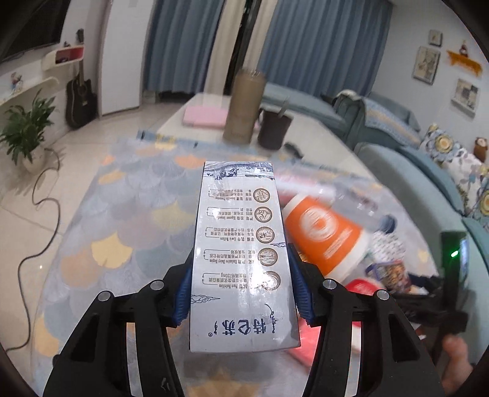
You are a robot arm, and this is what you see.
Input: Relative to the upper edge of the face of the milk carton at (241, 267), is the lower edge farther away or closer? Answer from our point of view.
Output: closer
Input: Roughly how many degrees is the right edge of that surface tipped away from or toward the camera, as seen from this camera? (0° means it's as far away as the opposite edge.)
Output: 4 degrees away
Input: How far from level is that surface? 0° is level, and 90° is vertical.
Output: 14 degrees
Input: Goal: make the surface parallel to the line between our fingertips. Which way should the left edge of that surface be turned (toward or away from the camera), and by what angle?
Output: turn it 4 degrees away from the camera
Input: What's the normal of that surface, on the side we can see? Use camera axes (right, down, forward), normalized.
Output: (0.08, -0.62, -0.78)
